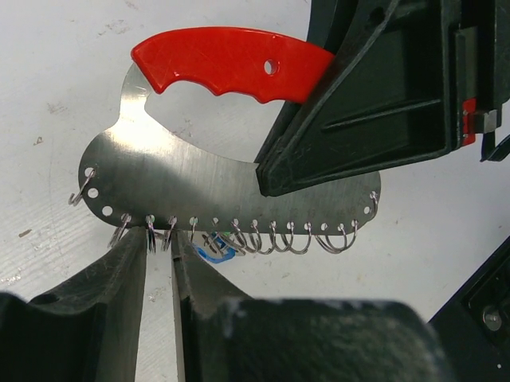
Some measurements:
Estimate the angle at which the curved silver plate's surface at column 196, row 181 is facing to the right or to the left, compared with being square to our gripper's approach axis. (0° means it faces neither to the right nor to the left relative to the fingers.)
19 degrees right.
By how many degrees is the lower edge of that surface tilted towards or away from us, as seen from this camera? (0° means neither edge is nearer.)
10 degrees away.
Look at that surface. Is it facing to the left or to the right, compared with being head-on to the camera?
Right.
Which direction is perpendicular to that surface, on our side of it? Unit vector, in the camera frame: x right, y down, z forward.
[0.46, 0.19, -0.87]
